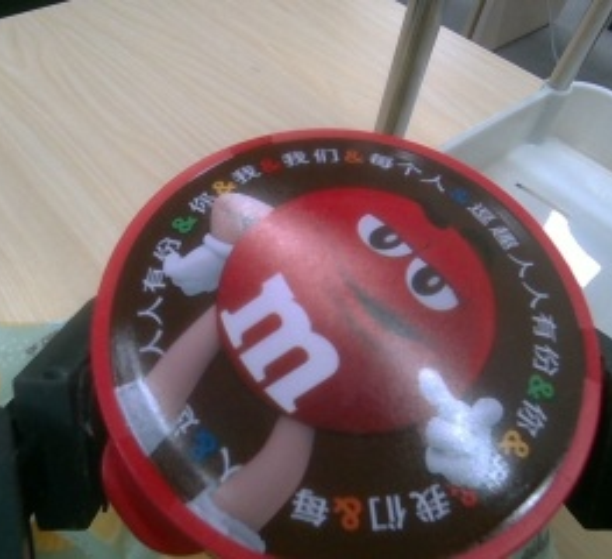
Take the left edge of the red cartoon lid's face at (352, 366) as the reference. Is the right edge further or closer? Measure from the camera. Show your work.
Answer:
Normal (right, down, forward): x=0.14, y=-0.49, z=-0.86
Result: further
